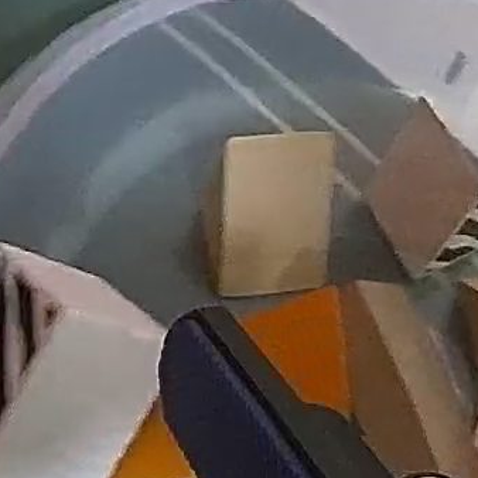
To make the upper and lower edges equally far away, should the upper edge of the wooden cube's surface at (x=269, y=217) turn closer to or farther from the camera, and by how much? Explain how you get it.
Normal (right, down, forward): x=0.33, y=0.23, z=-0.91
Result: Turn it 13° farther from the camera.

